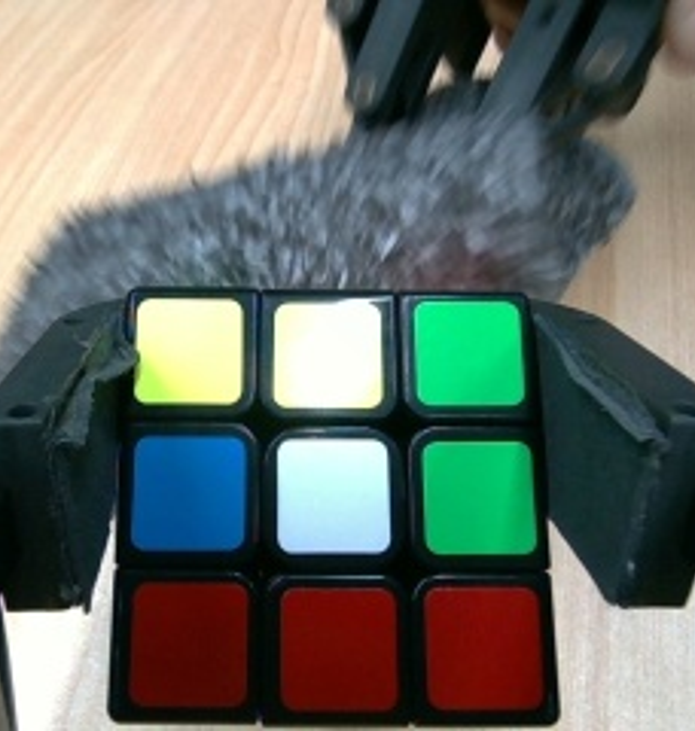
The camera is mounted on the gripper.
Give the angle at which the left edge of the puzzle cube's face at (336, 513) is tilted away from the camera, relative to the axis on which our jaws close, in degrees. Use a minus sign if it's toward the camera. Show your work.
Normal (right, down, forward): x=0.10, y=-0.25, z=-0.96
Line between the fingertips: x=0.99, y=0.00, z=0.10
Result: 0
